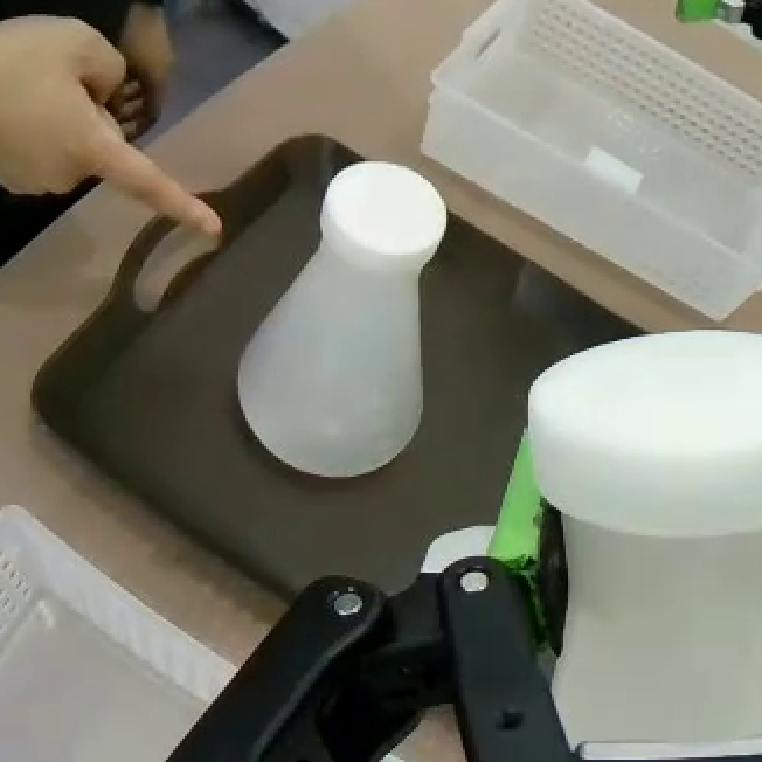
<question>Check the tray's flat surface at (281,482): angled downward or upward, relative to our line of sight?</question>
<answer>upward</answer>
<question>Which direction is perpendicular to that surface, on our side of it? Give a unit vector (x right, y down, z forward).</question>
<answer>(0.20, -0.51, -0.84)</answer>
